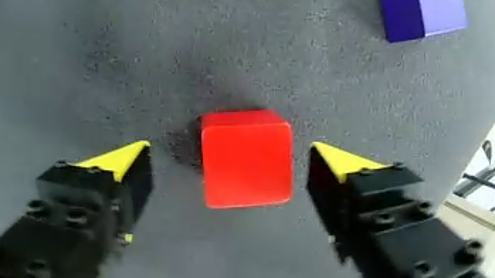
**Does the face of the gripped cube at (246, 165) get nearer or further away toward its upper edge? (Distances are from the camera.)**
nearer

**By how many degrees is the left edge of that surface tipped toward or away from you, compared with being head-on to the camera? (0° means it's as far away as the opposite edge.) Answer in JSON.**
{"direction": "toward", "degrees": 7}

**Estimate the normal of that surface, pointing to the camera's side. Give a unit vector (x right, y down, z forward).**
(0.12, 0.24, -0.96)

